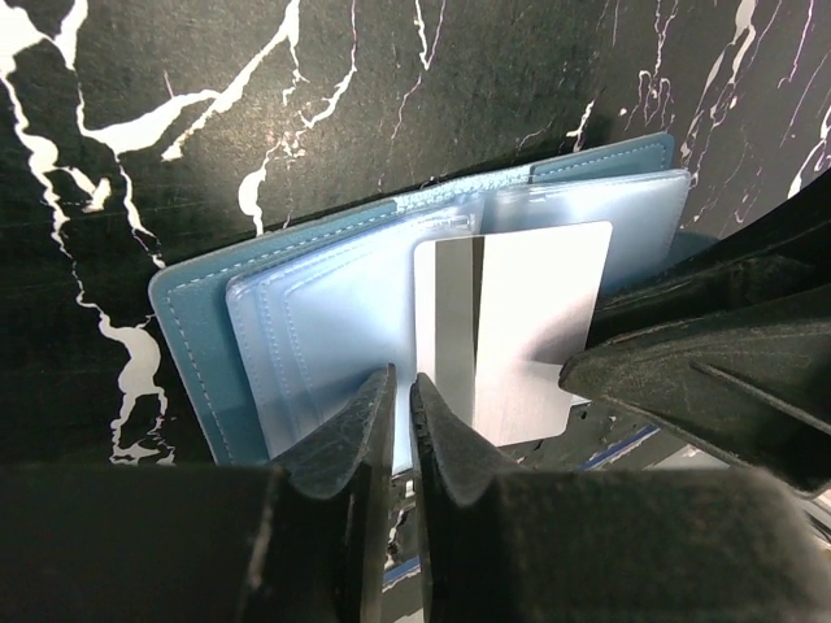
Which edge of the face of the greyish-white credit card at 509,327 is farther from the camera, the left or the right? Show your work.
Normal (right, down, forward): x=0.24, y=0.55, z=-0.80
Result: right
